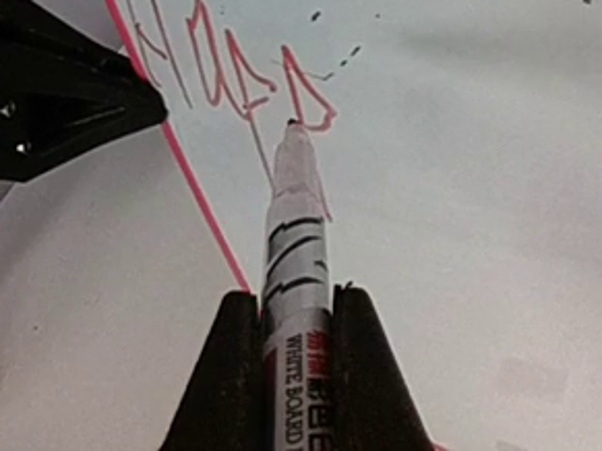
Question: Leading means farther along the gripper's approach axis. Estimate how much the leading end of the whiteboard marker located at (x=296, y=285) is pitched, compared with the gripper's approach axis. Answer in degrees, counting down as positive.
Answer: 16

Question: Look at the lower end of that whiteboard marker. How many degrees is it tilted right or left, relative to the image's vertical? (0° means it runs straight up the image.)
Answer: 0 deg

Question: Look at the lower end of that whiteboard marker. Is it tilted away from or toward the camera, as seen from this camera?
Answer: Toward the camera

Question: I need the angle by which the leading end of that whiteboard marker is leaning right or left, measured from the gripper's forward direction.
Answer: 0 deg

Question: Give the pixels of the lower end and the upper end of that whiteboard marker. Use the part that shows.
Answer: (x=295, y=450) and (x=297, y=120)

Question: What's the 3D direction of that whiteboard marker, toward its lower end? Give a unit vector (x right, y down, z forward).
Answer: x=0.00, y=0.53, z=-0.85

